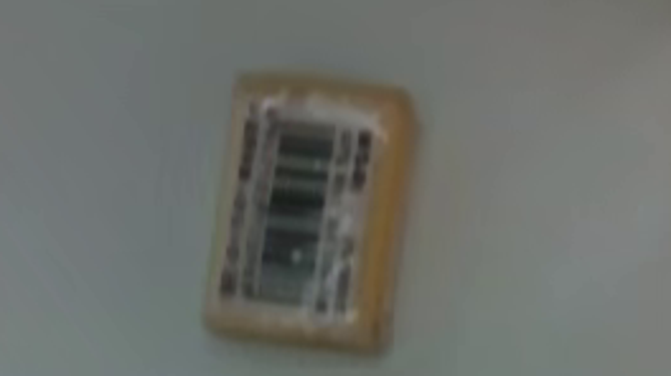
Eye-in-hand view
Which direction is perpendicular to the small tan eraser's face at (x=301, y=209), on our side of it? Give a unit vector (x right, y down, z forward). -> x=-0.08, y=-0.20, z=-0.98
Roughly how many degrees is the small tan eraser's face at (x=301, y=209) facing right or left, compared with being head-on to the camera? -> Left by 6 deg.
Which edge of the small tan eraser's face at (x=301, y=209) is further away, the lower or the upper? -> Upper.
